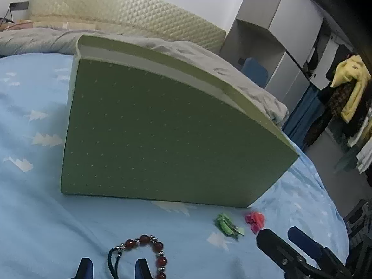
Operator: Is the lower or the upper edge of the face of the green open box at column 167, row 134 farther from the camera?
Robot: The lower edge
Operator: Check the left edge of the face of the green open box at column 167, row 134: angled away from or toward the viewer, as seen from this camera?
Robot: Toward the viewer
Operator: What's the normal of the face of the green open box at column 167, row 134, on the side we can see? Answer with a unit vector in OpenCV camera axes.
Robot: (0.38, 0.56, -0.73)
